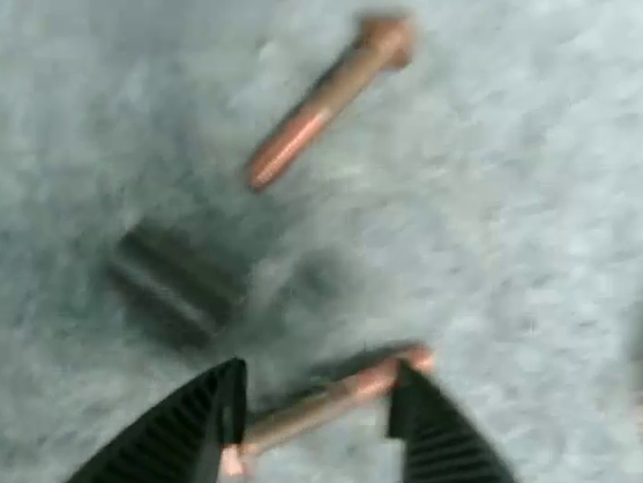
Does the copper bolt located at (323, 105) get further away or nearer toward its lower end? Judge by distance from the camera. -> nearer
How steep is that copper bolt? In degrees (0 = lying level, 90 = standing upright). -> 4°
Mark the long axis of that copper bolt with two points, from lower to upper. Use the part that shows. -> (249, 183) and (407, 17)
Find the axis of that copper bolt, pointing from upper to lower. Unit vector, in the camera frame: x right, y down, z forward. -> (-0.63, 0.71, -0.32)
